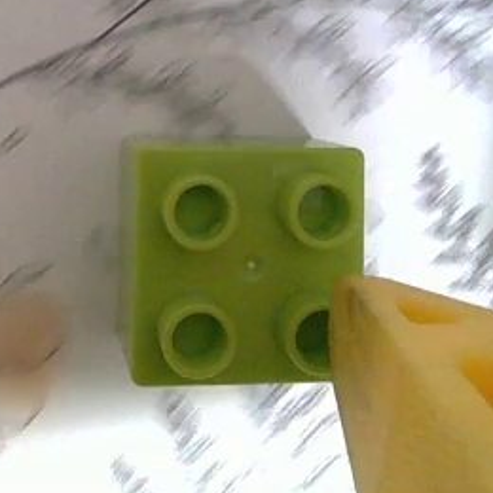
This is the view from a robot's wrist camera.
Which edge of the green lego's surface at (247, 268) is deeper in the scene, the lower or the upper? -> Lower.
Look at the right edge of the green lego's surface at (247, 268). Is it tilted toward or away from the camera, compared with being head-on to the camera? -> Away.
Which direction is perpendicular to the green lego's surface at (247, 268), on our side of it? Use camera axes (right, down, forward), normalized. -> (0.18, 0.19, -0.97)
